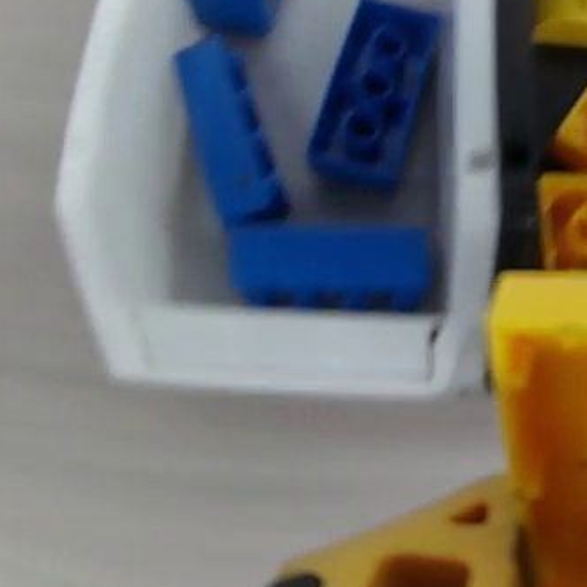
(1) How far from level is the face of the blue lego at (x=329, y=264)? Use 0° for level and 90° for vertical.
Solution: 1°.
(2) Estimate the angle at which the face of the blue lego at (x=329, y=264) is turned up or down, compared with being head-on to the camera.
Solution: 11° up.
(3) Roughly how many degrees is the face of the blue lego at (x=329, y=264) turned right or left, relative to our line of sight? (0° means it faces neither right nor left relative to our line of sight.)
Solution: 6° left.
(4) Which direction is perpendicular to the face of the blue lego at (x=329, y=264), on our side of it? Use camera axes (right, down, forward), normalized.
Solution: [-0.15, -0.15, -0.98]
